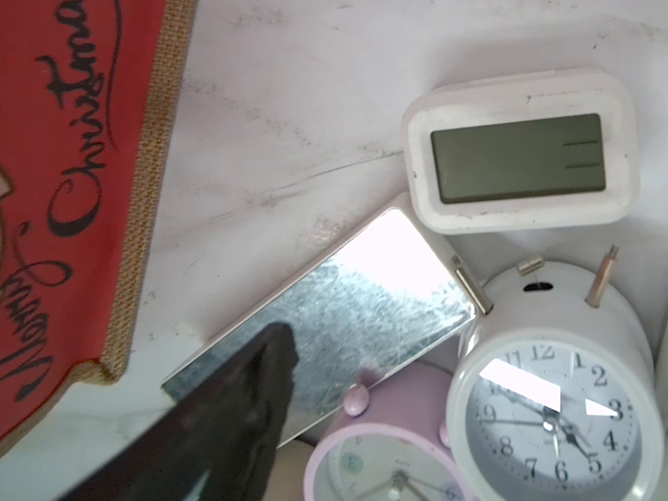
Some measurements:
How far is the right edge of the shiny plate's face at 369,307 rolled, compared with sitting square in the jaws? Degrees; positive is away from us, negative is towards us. -4
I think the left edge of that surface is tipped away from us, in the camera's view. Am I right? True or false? True.
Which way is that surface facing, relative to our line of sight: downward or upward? Down.
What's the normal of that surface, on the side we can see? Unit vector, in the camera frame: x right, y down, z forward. x=-0.39, y=0.48, z=-0.78
